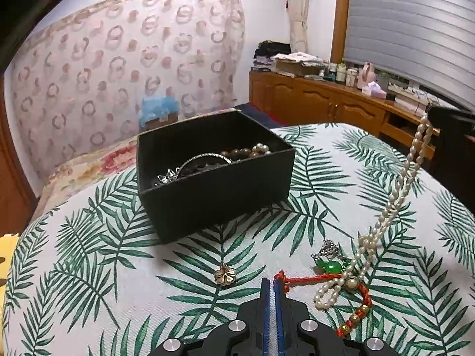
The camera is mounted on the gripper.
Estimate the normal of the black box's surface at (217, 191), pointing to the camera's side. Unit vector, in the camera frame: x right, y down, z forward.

(0.40, 0.52, -0.75)

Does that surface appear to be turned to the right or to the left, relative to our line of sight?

To the right

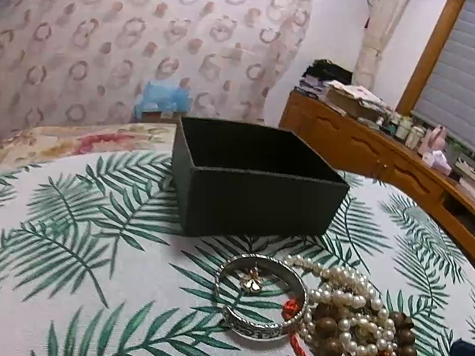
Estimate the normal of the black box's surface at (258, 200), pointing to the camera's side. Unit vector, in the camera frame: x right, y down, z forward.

(0.25, 0.50, -0.83)

